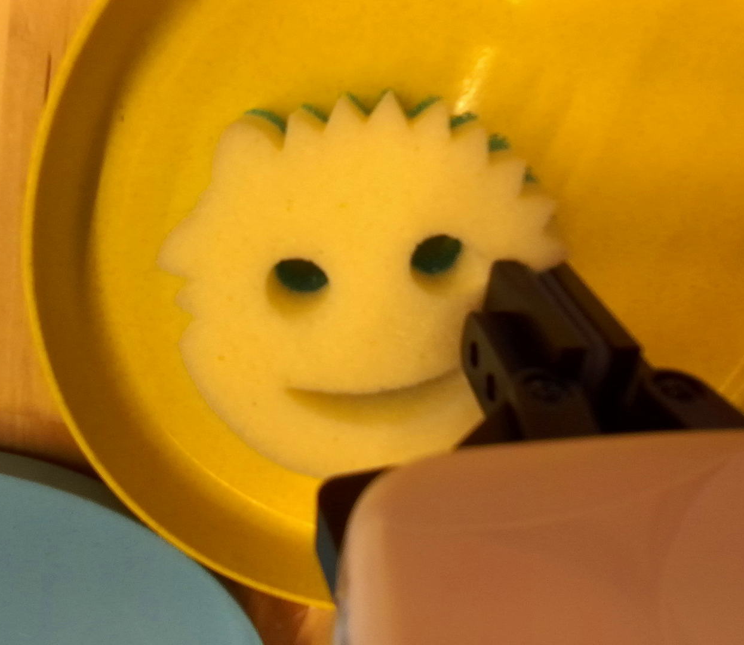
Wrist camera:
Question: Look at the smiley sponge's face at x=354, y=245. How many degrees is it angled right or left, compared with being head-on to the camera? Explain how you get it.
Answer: Normal (right, down, forward): x=0.05, y=0.34, z=-0.94
Result: 1 degree right.

